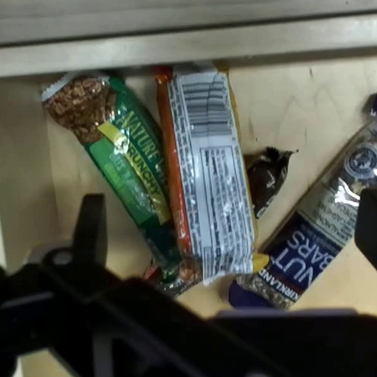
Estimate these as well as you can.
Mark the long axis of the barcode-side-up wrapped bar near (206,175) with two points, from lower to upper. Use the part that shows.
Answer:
(223,281) and (190,71)
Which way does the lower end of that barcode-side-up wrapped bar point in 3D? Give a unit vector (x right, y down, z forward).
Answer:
[0.15, 0.99, -0.04]
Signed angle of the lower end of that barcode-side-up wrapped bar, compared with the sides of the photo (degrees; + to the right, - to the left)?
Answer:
9
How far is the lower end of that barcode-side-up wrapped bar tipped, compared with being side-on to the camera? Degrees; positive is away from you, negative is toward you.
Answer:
-4
